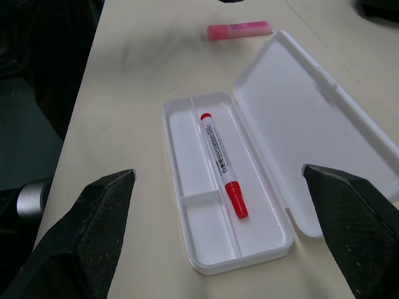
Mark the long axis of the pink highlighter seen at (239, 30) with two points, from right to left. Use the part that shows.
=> (272, 27) and (207, 33)
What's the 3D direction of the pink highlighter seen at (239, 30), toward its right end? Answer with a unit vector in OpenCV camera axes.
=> x=0.98, y=-0.14, z=0.12
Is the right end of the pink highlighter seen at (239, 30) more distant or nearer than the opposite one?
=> More distant
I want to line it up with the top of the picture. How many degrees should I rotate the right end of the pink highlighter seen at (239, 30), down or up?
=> Turn it down by 5°
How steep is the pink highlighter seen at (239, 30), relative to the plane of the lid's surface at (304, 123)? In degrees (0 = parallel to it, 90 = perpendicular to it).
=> 62°
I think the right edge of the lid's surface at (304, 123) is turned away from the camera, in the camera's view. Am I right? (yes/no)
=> No
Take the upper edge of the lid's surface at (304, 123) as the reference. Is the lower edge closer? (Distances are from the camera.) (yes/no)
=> Yes
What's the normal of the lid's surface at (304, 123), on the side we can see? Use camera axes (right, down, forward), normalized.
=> x=-0.86, y=-0.16, z=-0.49
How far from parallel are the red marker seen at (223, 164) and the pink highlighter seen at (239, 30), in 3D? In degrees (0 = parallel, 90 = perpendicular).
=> 87°
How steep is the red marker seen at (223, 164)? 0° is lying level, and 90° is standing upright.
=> 2°
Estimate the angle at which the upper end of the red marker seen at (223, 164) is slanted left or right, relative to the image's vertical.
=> Left by 20°
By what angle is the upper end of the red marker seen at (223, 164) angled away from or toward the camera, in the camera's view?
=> Away by 33°
